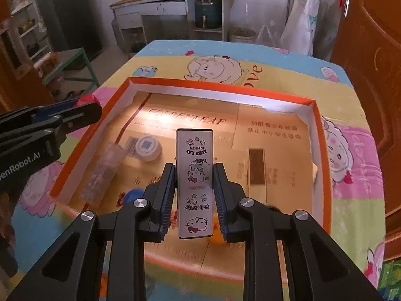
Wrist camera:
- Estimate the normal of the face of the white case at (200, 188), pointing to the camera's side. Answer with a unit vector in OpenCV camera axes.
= x=0.08, y=-0.16, z=-0.98
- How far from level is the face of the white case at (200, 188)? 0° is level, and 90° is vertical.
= 24 deg
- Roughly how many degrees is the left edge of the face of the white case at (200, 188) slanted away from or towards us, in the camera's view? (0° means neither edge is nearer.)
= towards by 5 deg
